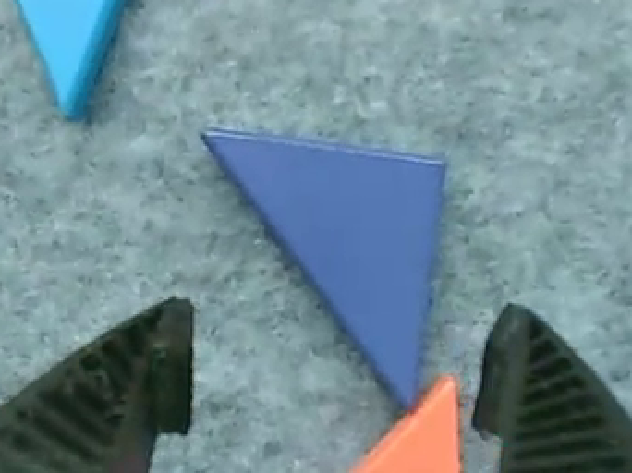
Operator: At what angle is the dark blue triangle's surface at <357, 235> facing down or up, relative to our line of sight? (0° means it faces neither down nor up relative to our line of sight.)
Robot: 1 degree down
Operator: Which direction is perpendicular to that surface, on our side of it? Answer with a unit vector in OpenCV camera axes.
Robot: x=-0.02, y=0.02, z=-1.00
